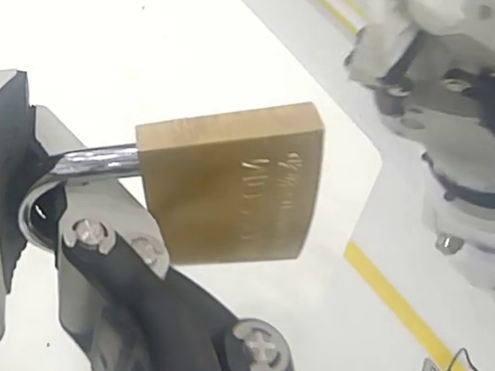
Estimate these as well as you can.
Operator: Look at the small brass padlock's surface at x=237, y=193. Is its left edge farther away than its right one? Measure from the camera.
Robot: no
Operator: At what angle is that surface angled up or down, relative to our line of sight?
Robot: 37° down
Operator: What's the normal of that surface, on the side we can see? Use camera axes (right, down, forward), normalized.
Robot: (0.22, 0.58, -0.78)
